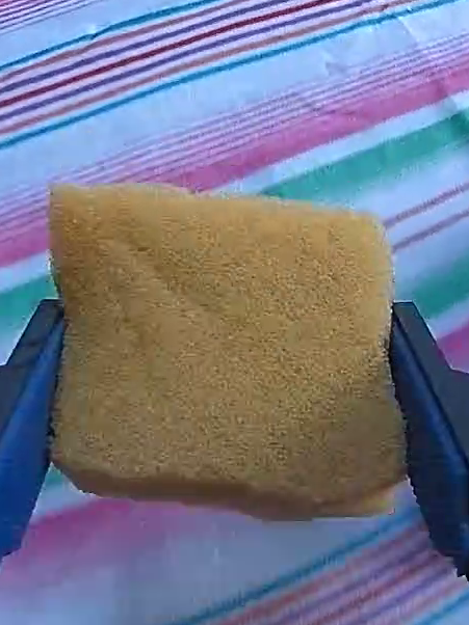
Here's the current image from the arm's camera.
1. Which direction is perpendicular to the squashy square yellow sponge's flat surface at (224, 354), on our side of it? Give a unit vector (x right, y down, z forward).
(0.03, -0.30, -0.95)
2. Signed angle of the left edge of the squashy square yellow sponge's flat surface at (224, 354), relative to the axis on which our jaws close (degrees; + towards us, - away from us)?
0
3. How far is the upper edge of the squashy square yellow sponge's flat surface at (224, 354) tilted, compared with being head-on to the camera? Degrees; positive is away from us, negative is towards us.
14
